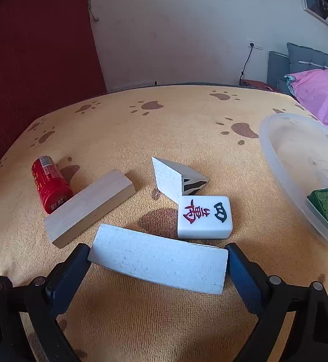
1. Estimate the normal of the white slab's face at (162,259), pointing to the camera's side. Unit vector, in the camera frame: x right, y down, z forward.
(-0.08, -0.56, -0.82)
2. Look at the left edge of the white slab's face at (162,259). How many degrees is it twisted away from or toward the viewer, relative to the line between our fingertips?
away by 7°
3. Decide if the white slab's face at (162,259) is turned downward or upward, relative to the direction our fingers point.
up
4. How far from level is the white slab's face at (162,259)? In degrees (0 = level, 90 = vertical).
8°
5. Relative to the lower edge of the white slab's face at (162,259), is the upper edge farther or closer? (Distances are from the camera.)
farther
